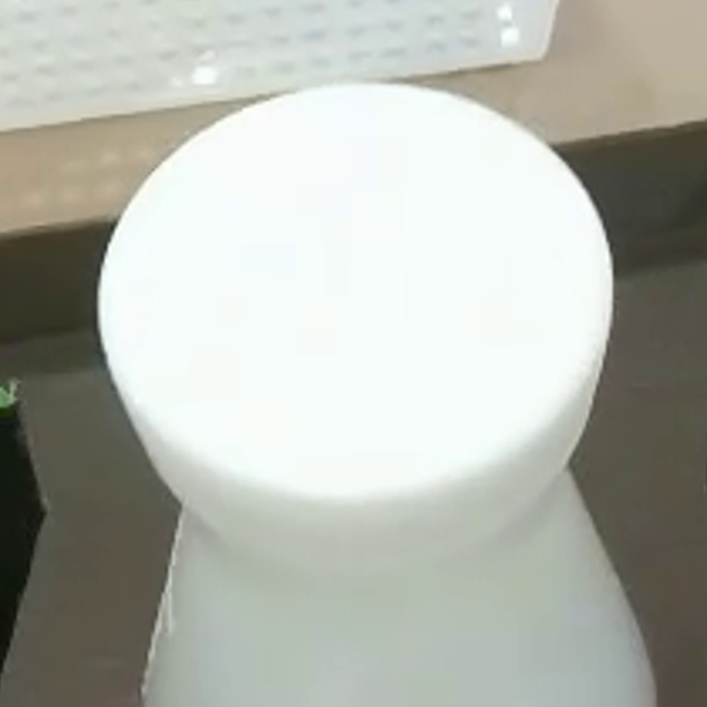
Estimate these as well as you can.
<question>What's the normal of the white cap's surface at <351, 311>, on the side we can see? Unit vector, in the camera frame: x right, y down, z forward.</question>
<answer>[-0.07, -0.48, -0.87]</answer>
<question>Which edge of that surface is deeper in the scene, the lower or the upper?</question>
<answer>upper</answer>
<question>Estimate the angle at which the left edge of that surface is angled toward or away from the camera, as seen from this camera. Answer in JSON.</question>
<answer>{"direction": "away", "degrees": 5}</answer>
